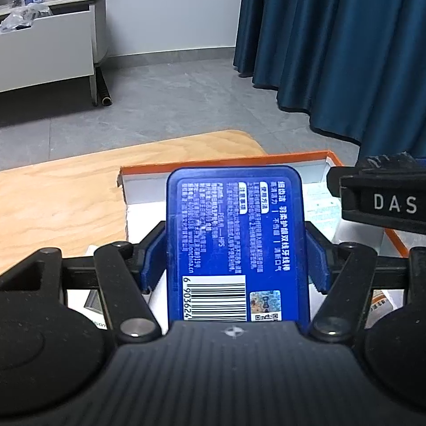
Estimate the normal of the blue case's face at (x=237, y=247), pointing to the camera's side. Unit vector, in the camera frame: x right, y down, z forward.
(-0.06, -0.18, -0.98)

